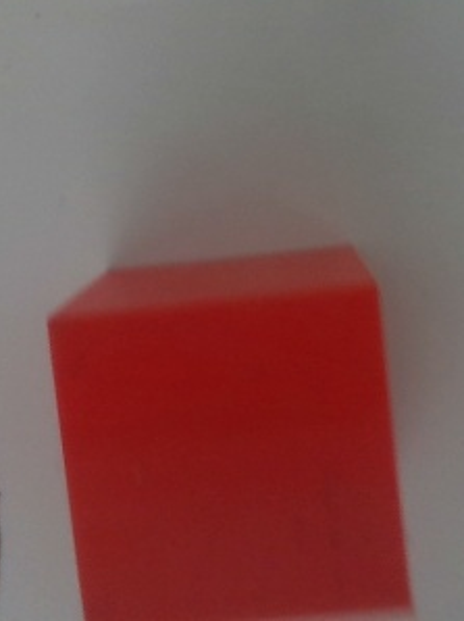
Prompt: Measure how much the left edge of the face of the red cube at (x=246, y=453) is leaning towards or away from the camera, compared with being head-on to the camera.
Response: away by 4°

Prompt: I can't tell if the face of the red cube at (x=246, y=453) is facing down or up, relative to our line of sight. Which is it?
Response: down

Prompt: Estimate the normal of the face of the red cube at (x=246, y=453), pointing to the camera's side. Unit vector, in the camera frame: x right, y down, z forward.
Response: x=-0.08, y=0.15, z=-0.99

